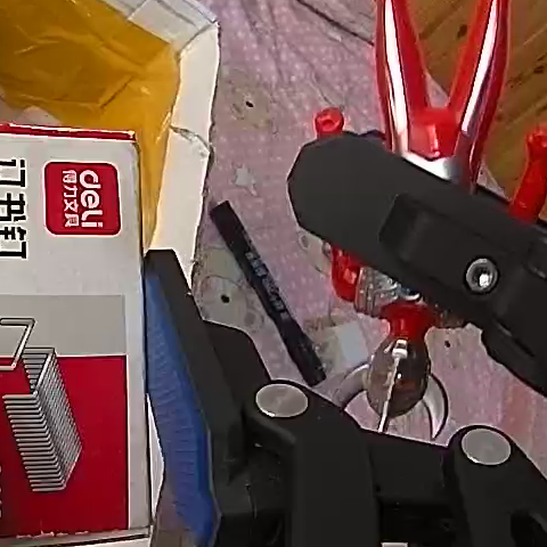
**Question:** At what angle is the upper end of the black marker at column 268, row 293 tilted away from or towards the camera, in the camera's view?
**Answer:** Towards by 6 degrees

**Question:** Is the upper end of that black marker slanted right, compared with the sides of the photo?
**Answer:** No

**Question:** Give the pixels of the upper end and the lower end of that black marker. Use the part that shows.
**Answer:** column 215, row 203 and column 319, row 383

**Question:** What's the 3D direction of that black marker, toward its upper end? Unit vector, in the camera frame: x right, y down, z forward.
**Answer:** x=-0.51, y=-0.85, z=-0.08

